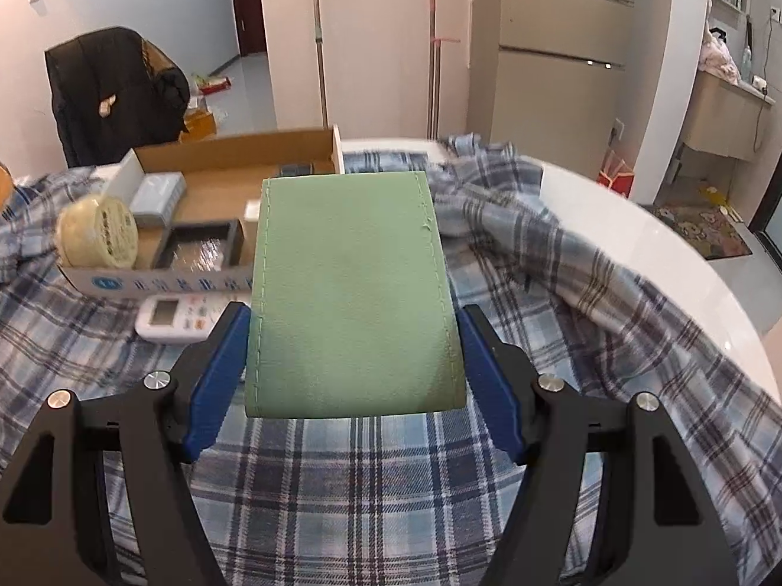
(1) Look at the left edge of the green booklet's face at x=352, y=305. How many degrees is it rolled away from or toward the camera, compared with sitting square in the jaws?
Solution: 1 degree away from the camera
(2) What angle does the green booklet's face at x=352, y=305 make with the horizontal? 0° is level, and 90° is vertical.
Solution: 18 degrees
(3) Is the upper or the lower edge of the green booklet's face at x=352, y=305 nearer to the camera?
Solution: The lower edge
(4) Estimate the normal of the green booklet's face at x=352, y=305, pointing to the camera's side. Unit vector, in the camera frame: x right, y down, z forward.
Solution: [0.08, -0.36, -0.93]
